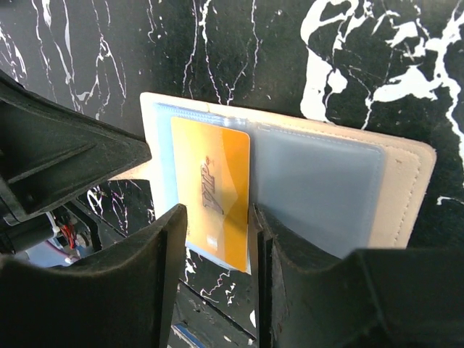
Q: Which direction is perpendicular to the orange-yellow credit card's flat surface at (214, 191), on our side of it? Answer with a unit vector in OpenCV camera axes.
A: [-0.62, 0.29, -0.73]
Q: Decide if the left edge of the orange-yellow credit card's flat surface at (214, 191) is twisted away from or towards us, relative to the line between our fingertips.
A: Away.
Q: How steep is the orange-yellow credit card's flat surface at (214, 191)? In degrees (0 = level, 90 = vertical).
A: 4°.
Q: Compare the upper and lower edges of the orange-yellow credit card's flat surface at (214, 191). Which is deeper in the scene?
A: Lower.
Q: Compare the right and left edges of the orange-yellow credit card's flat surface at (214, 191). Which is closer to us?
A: Right.
